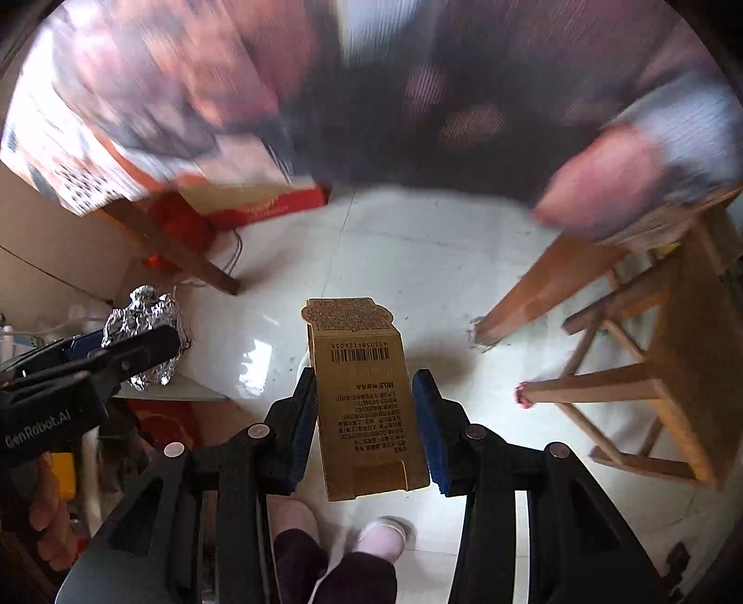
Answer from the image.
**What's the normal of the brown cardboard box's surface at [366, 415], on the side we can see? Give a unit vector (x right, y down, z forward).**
[0.17, -0.52, -0.84]

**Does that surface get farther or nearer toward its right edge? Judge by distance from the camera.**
farther

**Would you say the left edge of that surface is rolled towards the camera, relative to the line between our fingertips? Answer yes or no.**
yes

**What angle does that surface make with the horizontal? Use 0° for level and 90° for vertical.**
21 degrees

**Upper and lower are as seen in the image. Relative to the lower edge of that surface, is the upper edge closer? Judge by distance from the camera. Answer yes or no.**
no

